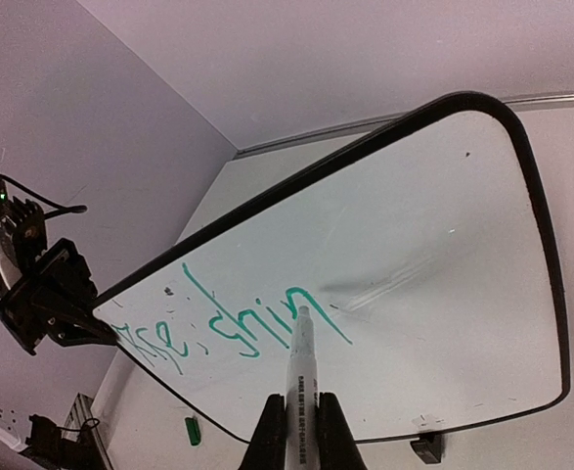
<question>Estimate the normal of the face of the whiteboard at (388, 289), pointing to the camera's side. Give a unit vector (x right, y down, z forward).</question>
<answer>x=-0.27, y=0.53, z=-0.80</answer>
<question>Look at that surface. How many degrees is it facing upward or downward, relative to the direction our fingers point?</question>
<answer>Down by 7°.</answer>
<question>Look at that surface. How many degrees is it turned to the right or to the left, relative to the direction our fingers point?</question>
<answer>Left by 13°.</answer>
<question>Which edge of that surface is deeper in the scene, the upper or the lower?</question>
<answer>Lower.</answer>
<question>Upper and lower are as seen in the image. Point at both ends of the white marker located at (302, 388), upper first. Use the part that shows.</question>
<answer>(304, 306) and (300, 469)</answer>
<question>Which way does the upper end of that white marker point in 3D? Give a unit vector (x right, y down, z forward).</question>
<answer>x=0.06, y=-0.26, z=0.96</answer>
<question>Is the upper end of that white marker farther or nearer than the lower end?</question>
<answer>Farther.</answer>
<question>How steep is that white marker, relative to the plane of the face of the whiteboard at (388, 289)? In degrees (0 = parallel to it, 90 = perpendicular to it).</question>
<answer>68°.</answer>
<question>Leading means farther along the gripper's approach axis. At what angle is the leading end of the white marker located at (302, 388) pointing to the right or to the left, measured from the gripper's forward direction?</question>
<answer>Right by 1°.</answer>
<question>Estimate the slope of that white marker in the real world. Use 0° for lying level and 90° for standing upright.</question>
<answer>26°.</answer>
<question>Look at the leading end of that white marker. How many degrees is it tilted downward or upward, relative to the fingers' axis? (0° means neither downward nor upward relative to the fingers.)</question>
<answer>Down by 11°.</answer>
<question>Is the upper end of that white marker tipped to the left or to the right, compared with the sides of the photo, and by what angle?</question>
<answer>Right by 1°.</answer>
